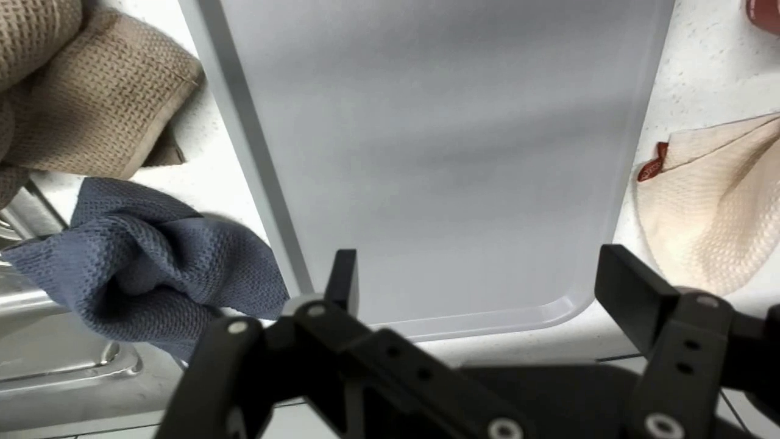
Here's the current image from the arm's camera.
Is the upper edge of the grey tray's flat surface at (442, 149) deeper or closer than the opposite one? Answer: closer
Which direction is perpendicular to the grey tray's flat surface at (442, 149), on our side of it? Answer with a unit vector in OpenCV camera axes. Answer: x=0.02, y=0.62, z=-0.78
